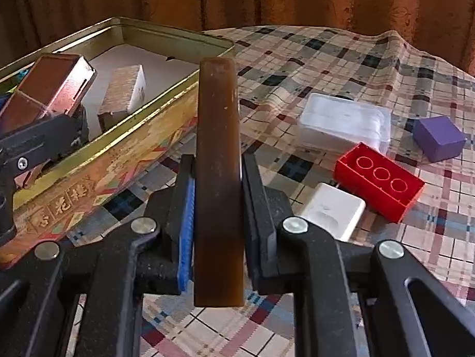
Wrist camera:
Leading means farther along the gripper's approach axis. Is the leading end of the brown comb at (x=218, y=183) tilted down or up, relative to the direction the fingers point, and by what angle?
Up by 39°
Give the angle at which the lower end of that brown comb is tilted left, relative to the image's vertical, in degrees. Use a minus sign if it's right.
0
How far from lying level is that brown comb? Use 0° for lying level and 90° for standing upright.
25°
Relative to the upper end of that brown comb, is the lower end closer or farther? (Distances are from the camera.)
Closer
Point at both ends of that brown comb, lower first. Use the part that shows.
(x=218, y=306) and (x=218, y=57)
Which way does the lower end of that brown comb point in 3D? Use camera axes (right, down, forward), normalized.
x=0.03, y=0.95, z=-0.31
